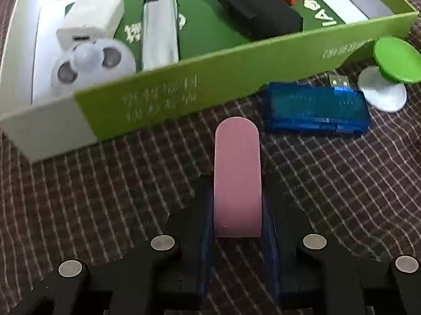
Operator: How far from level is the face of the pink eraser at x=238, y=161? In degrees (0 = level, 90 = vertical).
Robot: 7°
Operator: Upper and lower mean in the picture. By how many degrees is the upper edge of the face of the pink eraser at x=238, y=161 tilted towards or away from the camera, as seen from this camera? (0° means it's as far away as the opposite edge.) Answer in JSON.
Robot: {"direction": "away", "degrees": 24}
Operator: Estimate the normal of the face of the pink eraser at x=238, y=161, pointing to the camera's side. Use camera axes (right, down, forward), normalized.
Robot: (-0.11, -0.43, -0.90)
